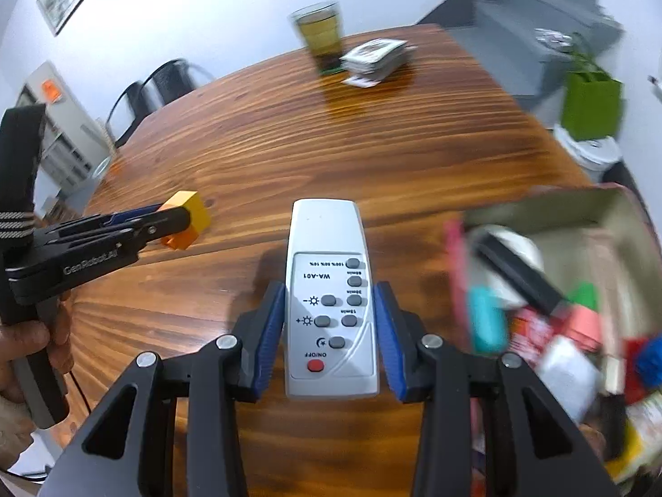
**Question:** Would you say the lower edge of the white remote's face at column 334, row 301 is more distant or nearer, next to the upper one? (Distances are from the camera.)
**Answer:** nearer

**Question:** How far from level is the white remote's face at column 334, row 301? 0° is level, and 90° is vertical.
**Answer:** 16 degrees

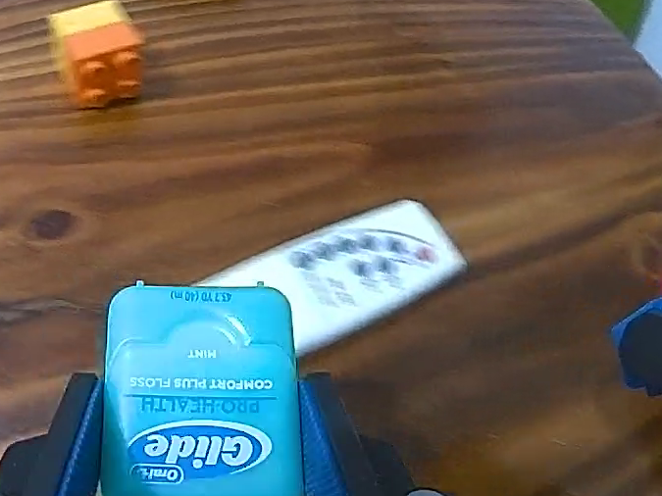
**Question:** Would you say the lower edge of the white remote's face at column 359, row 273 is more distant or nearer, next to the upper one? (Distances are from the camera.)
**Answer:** nearer

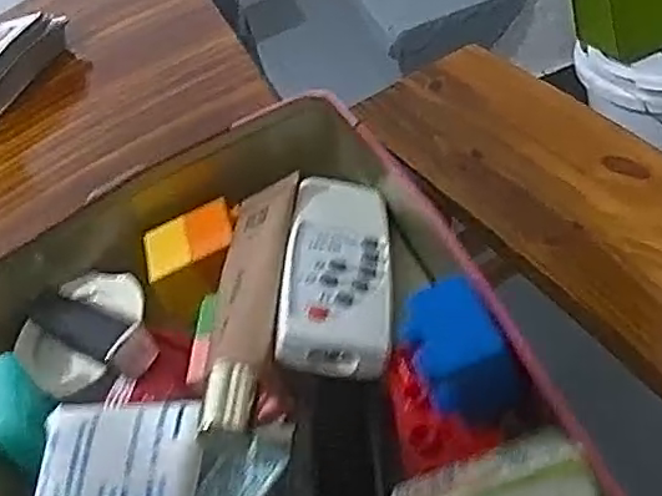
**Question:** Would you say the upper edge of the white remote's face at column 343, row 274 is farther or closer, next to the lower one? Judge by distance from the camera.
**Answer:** farther

